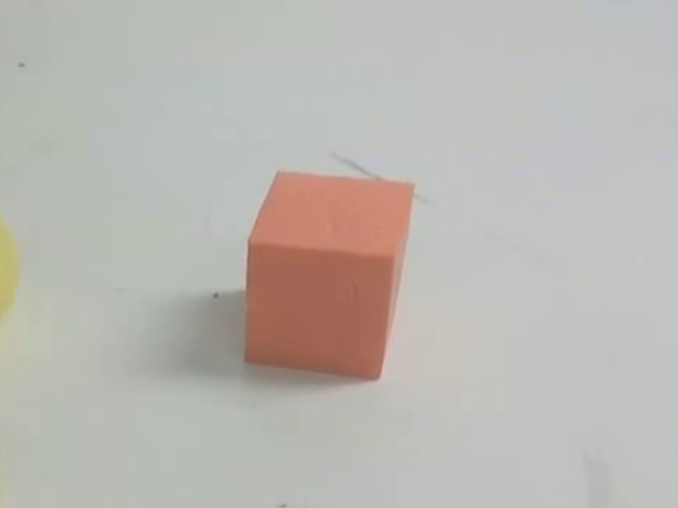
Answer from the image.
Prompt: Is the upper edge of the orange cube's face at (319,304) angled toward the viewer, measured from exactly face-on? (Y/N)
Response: Y

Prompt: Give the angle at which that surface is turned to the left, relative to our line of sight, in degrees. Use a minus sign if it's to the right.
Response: 5

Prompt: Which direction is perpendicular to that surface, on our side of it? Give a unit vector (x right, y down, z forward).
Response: [-0.06, 0.55, -0.84]

